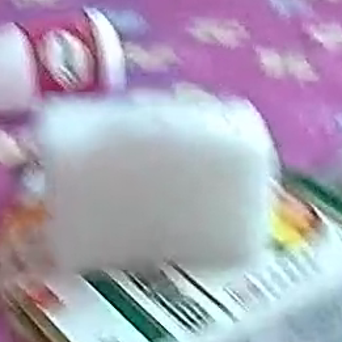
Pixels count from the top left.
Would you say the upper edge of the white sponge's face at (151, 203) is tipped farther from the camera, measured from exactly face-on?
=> no
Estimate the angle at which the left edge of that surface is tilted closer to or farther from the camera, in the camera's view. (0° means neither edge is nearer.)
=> 8 deg closer to the camera
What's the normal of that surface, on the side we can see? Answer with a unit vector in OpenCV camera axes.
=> [0.14, 0.42, -0.90]
